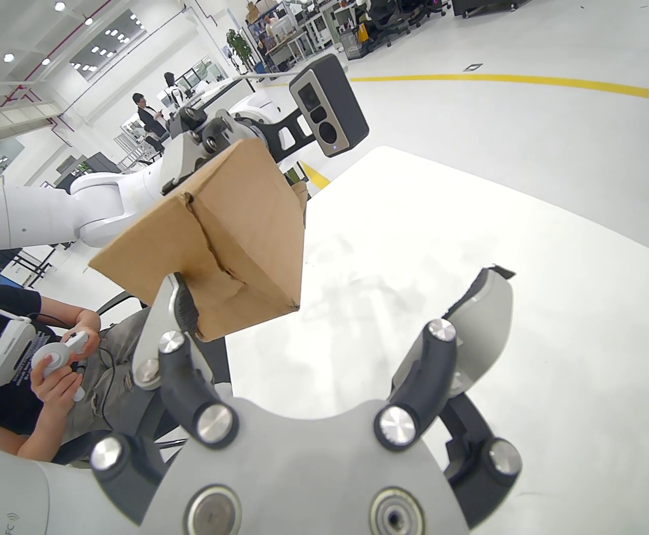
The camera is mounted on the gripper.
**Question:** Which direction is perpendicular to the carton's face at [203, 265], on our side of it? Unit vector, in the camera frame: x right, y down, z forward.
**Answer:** x=0.05, y=0.63, z=-0.78

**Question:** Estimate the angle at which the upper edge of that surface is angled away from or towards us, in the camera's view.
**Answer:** 41° towards

